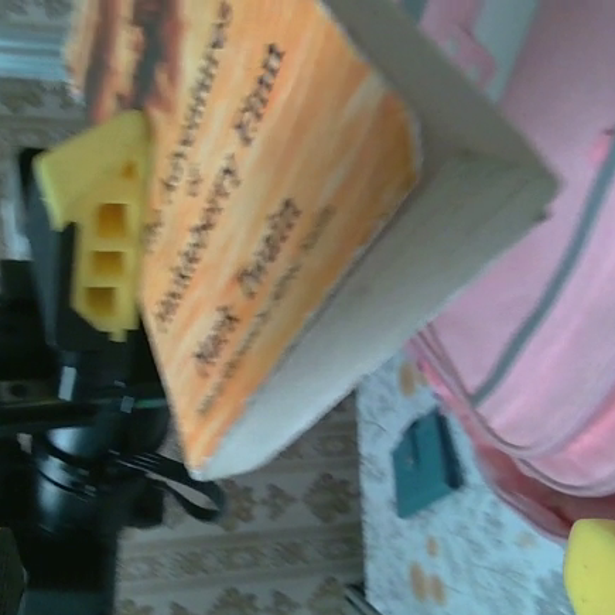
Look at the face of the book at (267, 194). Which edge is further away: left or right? The left edge
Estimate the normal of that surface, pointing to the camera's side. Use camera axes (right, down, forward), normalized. (-0.80, 0.03, -0.60)
